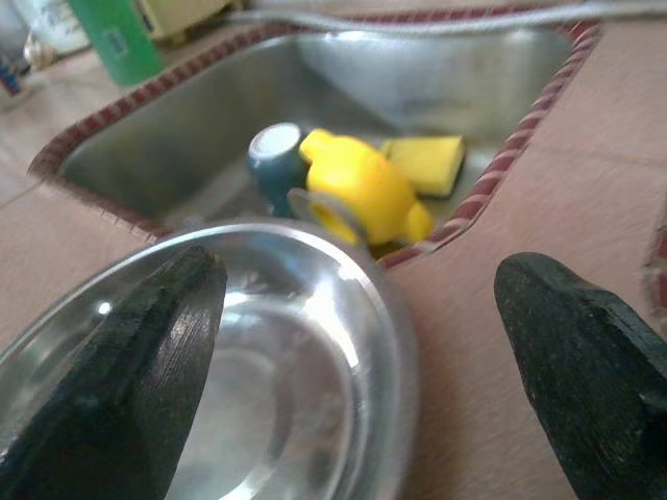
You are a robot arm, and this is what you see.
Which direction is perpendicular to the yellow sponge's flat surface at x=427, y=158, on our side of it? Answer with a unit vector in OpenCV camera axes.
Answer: [-0.33, -0.58, -0.74]
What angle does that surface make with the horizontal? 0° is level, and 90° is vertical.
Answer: 10°
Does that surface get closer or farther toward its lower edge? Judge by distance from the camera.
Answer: Closer
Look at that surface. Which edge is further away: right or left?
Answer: Left
